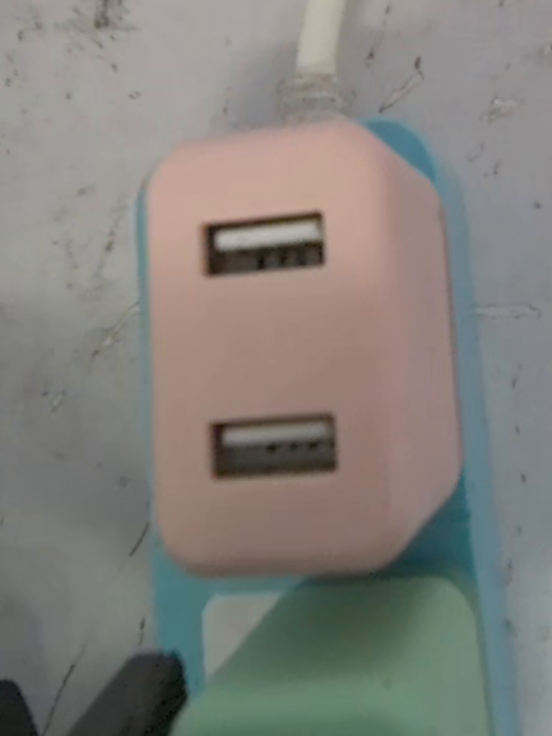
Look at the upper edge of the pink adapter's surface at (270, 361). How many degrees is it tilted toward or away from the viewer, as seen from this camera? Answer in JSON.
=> {"direction": "toward", "degrees": 4}
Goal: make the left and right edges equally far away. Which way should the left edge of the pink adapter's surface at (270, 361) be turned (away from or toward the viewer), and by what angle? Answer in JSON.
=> {"turn": "toward", "degrees": 18}
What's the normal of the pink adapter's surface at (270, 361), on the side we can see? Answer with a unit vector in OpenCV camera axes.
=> x=-0.30, y=0.07, z=-0.95
